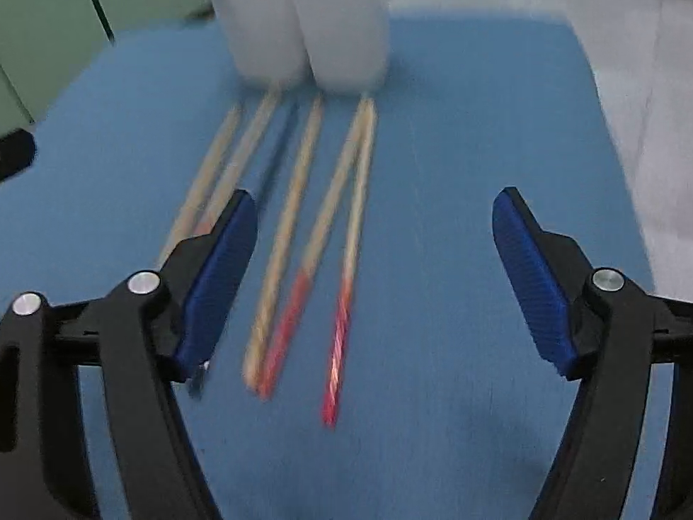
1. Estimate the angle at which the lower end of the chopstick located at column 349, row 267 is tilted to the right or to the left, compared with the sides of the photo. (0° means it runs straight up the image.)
8° left
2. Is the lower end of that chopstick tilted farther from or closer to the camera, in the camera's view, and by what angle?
32° closer
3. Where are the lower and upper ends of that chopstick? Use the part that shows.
column 327, row 427 and column 372, row 103
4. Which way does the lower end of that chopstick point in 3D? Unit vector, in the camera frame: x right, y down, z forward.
[-0.13, 0.87, -0.47]
